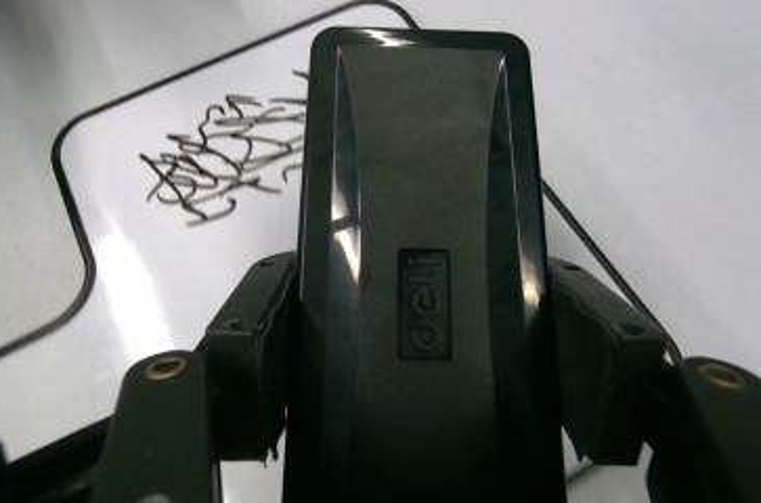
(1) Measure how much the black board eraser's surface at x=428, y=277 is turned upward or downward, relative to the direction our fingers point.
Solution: 31° upward
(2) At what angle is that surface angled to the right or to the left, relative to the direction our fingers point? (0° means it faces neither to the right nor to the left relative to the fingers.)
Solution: 2° to the left
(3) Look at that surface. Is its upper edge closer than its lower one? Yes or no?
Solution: no
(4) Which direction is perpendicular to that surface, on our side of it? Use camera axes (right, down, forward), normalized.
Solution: (0.00, -0.22, -0.98)
